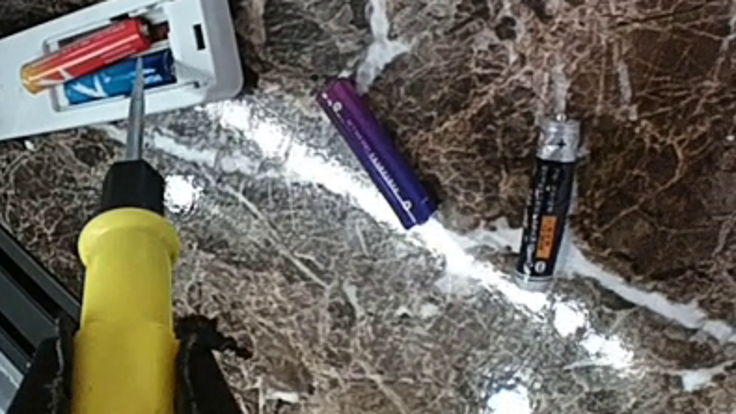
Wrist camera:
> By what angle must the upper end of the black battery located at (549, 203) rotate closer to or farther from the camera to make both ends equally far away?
turn it farther from the camera by 14°
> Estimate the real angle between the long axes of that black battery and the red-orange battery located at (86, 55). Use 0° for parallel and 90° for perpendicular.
64°
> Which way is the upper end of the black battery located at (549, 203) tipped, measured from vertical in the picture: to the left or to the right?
to the right
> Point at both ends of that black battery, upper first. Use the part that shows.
(564, 118) and (530, 287)
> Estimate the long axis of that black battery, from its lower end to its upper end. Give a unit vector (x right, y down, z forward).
(0.14, -0.95, -0.29)
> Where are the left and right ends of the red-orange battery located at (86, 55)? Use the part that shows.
(22, 83) and (149, 27)
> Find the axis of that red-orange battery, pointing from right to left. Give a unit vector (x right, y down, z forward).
(-0.94, 0.26, 0.22)
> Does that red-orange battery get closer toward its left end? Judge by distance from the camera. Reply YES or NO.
NO
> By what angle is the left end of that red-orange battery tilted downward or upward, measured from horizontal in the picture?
downward by 24°
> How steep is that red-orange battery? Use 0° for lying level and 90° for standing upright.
9°
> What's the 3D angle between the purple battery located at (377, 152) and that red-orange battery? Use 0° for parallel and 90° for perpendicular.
71°
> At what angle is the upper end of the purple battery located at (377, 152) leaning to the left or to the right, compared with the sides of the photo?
to the left by 35°
